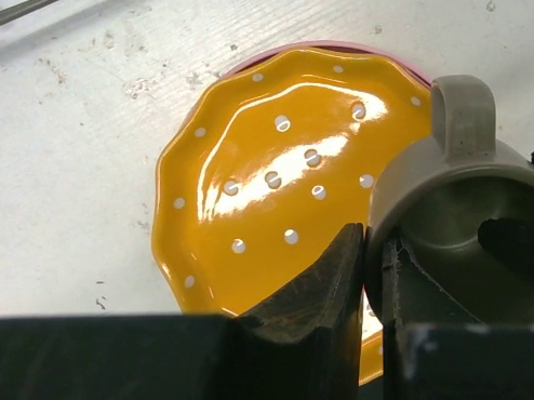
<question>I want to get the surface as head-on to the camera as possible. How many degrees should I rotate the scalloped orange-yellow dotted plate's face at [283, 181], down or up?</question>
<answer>turn it up by 7 degrees</answer>
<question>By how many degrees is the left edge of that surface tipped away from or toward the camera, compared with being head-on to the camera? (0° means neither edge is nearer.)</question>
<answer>away from the camera by 9 degrees</answer>
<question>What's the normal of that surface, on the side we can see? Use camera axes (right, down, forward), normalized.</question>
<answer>[-0.20, 0.16, -0.97]</answer>
